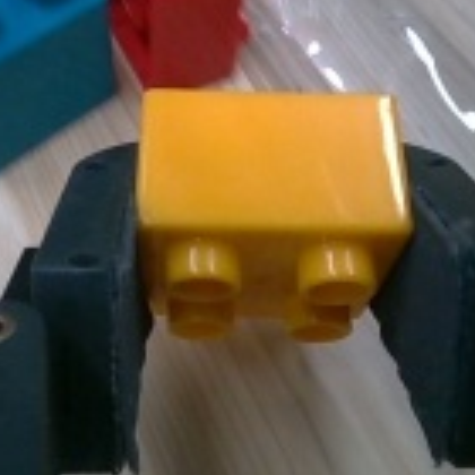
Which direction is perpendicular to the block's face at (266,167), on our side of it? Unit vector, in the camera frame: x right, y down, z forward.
[0.11, -0.34, -0.93]
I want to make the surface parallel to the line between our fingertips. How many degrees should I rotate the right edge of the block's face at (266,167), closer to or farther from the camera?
turn it 3 degrees closer to the camera
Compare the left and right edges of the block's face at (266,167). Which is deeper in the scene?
right
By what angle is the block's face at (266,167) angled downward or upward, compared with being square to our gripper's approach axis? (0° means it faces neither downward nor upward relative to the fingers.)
44 degrees up
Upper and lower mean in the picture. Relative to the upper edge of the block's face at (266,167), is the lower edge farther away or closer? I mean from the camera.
closer
